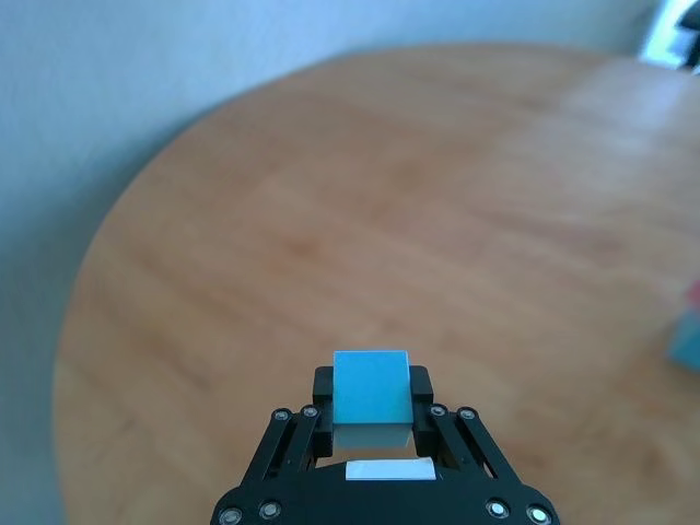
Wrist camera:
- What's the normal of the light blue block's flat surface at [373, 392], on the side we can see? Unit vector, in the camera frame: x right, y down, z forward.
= [-0.01, -0.74, -0.67]
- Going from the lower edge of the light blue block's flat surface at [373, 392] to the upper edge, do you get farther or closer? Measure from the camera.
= Farther.
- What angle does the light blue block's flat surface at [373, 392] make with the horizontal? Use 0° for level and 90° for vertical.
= 7°.
